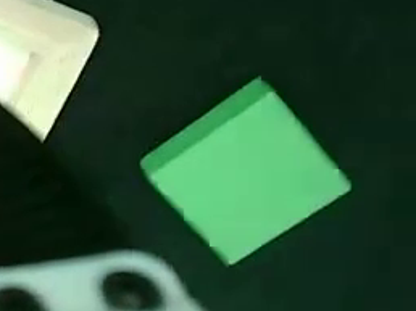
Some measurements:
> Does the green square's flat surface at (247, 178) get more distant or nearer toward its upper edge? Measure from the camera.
Nearer.
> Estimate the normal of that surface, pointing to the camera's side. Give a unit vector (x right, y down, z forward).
x=0.27, y=0.47, z=-0.84
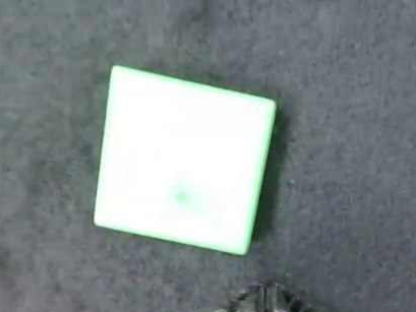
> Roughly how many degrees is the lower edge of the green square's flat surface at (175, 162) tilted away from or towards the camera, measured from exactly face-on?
2° away from the camera.
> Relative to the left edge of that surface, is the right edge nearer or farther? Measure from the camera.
Nearer.
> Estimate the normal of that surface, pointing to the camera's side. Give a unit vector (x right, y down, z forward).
x=-0.18, y=0.02, z=-0.98
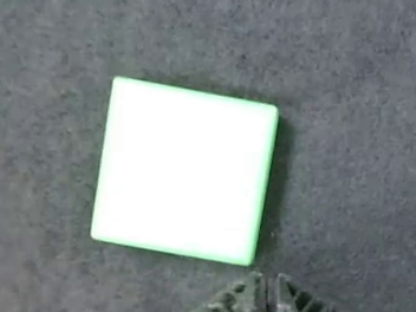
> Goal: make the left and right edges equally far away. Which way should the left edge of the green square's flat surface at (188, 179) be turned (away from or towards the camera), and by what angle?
Turn it 13° towards the camera.
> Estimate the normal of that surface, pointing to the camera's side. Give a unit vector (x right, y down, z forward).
x=-0.19, y=-0.08, z=-0.98
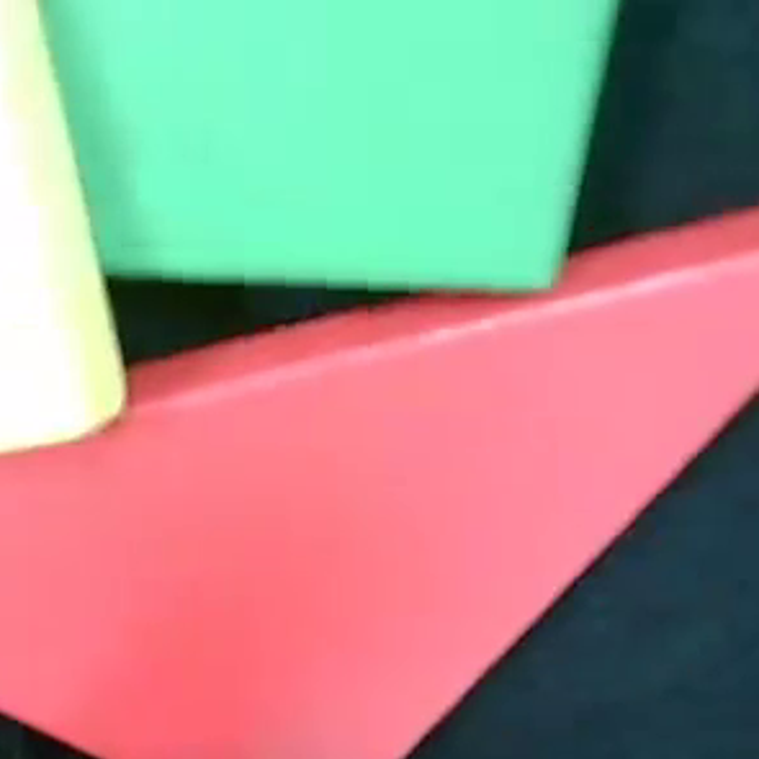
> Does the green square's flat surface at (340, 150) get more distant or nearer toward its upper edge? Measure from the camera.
Nearer.
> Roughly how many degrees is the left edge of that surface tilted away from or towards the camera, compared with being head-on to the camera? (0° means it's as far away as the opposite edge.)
2° towards the camera.
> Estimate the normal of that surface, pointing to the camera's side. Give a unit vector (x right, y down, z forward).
x=0.05, y=0.36, z=-0.93
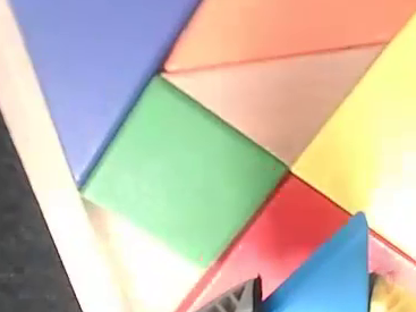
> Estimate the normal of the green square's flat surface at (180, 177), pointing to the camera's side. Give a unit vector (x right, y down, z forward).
x=-0.13, y=0.31, z=-0.94
